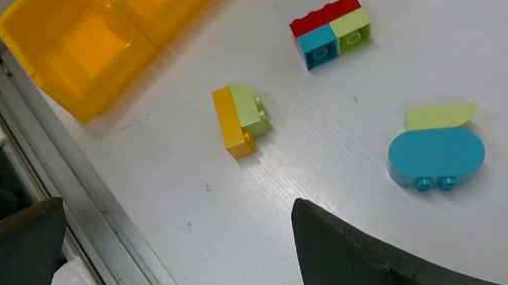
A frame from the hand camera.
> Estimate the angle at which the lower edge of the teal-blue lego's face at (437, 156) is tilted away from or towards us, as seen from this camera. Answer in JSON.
{"direction": "towards", "degrees": 18}
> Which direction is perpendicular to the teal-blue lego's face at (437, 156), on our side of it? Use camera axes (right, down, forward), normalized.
x=-0.26, y=-0.33, z=-0.91
